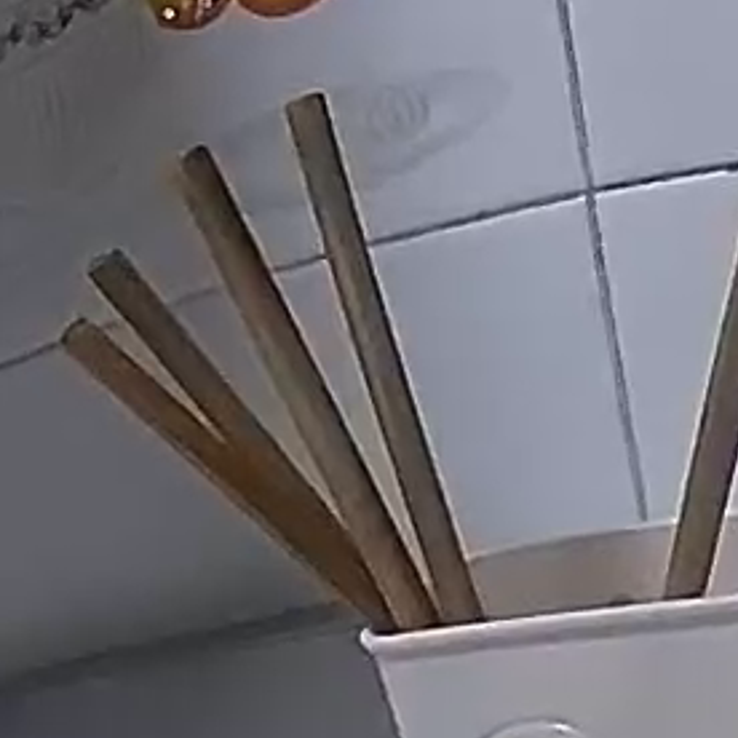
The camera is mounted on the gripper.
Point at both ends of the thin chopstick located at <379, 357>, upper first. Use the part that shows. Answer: <303, 93> and <462, 623>
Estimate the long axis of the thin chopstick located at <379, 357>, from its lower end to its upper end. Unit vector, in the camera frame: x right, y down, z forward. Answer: [-0.31, -0.93, -0.20]
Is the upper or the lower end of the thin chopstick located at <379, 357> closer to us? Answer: the upper end
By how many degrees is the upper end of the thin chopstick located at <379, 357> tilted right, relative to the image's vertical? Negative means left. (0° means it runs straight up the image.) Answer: -17
